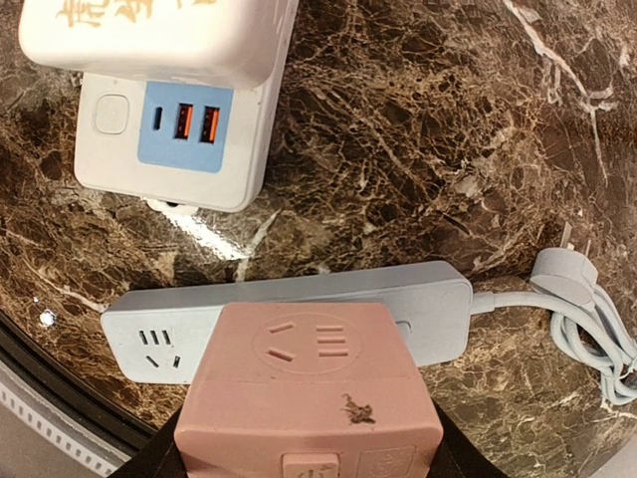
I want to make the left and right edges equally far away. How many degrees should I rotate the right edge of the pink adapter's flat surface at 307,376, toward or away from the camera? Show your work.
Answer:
Normal (right, down, forward): [0.03, -0.95, -0.32]
Result: turn it 2 degrees toward the camera
